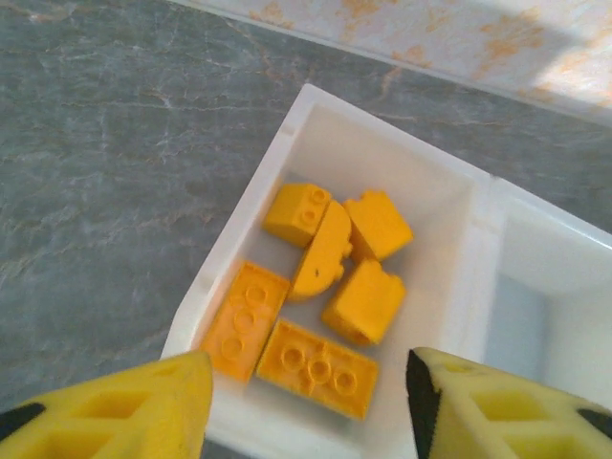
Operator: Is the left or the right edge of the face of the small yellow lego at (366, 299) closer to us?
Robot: The left edge.
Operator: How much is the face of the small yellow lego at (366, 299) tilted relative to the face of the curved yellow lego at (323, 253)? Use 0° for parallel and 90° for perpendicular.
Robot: 1°.
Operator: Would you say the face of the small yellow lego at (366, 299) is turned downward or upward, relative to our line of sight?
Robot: Upward.
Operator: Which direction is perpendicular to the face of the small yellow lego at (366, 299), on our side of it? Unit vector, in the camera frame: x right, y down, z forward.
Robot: (0.21, -0.33, -0.92)
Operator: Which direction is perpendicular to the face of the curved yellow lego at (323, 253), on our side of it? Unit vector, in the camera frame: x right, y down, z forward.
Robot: (0.18, -0.34, -0.92)
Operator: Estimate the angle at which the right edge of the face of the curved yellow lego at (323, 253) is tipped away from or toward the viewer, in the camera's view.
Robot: 14° away from the viewer.
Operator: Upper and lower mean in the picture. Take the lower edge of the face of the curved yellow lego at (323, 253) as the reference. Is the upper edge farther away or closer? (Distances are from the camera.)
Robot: Farther away.
